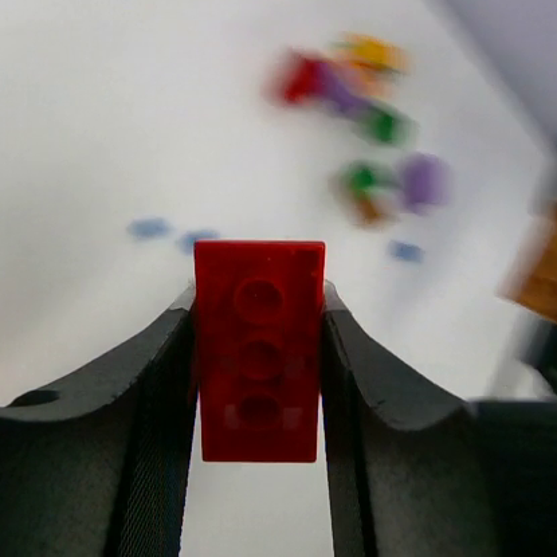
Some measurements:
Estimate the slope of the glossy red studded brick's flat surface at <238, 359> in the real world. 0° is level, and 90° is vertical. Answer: 46°
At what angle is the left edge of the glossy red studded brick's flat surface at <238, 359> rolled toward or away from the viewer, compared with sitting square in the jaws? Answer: toward by 2°
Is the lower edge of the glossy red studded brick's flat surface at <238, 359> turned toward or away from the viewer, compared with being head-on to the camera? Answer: away
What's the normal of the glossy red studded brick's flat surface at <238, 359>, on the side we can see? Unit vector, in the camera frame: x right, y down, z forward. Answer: x=0.02, y=0.38, z=-0.93
